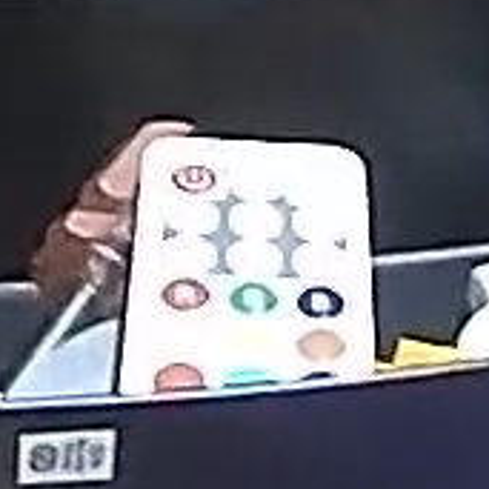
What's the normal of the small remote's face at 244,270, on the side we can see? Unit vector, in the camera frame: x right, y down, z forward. (0.10, -0.73, -0.68)
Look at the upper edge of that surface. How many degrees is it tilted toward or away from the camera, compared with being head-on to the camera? 46 degrees away
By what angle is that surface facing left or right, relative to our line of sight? 9 degrees right
